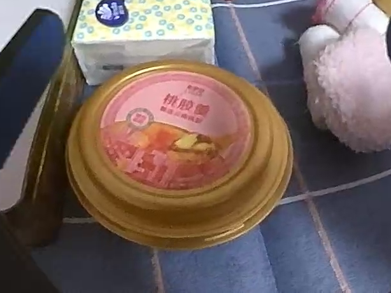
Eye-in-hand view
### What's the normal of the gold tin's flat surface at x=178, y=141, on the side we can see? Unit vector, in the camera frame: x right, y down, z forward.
[-0.01, -0.50, -0.87]

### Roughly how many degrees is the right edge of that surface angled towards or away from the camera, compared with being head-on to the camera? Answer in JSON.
{"direction": "towards", "degrees": 2}

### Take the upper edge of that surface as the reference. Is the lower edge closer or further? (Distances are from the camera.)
Closer

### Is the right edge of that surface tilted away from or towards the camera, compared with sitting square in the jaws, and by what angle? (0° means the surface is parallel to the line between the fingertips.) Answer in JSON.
{"direction": "away", "degrees": 2}

